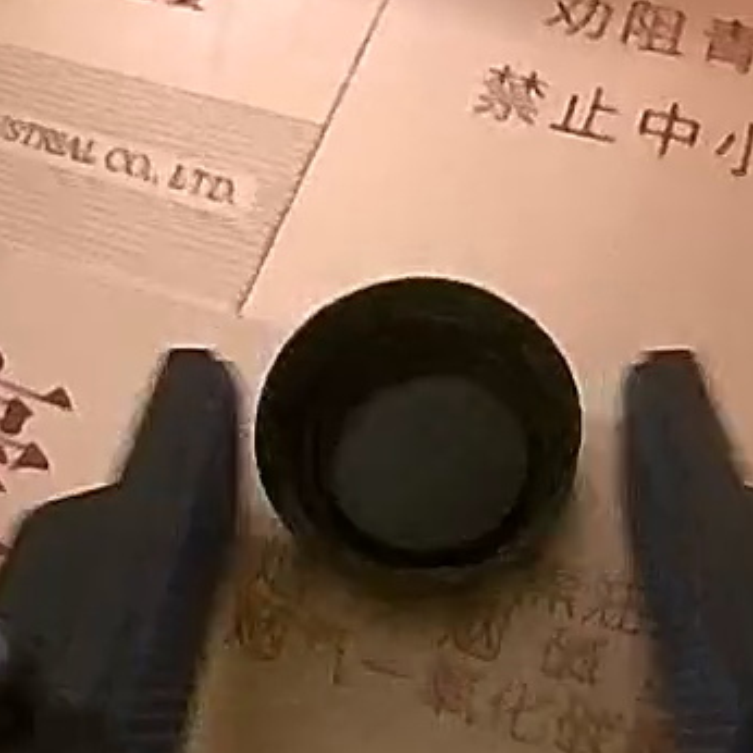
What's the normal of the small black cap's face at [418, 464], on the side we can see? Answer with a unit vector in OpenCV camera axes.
x=-0.14, y=-0.18, z=-0.97
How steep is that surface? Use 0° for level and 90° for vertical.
10 degrees.
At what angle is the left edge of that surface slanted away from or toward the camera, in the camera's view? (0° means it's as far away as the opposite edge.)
6 degrees away from the camera.
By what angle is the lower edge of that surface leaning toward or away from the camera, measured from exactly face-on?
7 degrees toward the camera.
